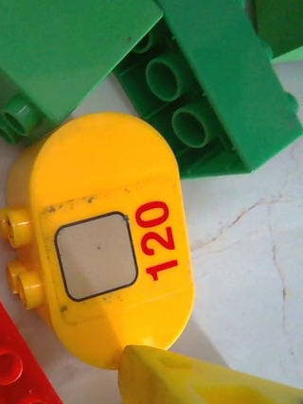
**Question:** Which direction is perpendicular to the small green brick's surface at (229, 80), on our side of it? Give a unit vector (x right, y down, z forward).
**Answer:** (0.52, 0.01, -0.85)

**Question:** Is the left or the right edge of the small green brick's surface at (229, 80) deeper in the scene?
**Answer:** The right edge.

